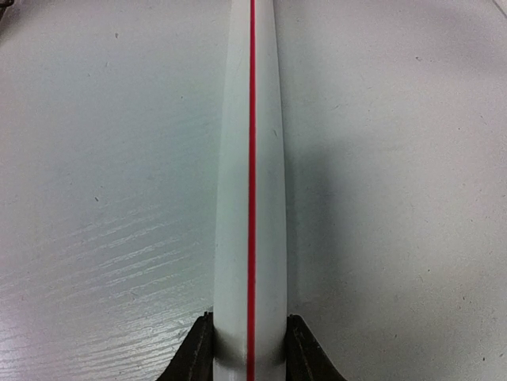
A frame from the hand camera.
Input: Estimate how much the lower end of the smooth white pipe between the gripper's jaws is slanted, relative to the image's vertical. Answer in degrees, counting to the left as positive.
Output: 0
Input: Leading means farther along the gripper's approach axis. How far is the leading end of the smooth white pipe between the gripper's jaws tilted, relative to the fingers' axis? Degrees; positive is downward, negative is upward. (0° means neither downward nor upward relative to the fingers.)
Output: -44
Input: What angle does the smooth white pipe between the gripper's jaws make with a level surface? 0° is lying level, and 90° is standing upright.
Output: 1 degree
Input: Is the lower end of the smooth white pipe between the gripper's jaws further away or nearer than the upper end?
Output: nearer
